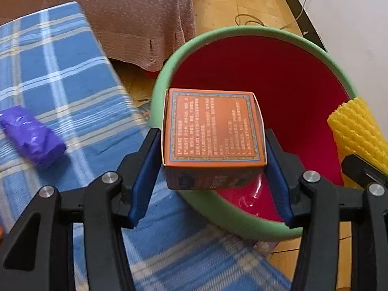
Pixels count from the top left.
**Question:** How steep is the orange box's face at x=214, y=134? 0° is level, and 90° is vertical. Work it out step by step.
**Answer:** Normal (right, down, forward): [0.09, -0.41, -0.91]
Up: [0.15, -0.44, -0.89]
Result: 4 degrees

